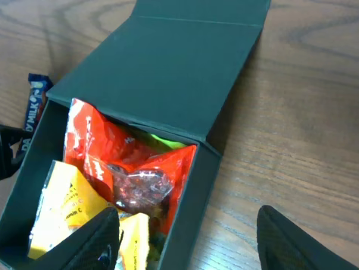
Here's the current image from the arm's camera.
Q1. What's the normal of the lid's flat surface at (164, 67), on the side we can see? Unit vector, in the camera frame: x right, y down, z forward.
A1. (-0.18, -0.61, -0.77)

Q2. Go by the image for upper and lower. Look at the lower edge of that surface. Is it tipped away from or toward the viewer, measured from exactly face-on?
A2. toward

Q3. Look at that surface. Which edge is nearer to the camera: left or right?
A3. right

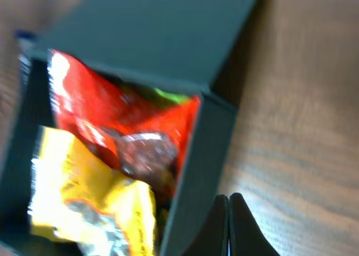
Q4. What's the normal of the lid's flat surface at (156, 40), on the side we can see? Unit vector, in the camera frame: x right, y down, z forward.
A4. (-0.34, -0.49, -0.81)

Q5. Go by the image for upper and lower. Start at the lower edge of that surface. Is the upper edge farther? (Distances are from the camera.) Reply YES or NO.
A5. YES

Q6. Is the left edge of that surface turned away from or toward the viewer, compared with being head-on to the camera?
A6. away

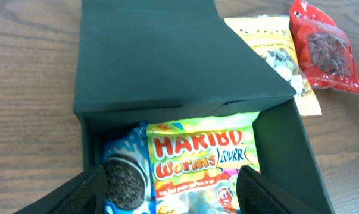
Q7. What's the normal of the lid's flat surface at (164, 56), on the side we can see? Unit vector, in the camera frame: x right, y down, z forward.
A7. (0.20, -0.69, -0.70)

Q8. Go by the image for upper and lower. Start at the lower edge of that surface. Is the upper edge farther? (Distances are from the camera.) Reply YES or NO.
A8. YES

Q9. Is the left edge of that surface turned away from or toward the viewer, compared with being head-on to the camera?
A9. toward

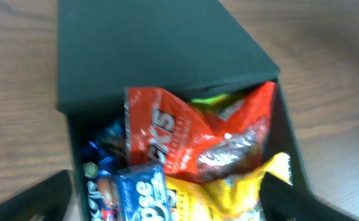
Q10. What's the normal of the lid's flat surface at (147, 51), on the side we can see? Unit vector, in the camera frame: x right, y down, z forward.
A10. (0.17, -0.59, -0.79)

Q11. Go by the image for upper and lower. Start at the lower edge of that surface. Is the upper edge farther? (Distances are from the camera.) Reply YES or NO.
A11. YES

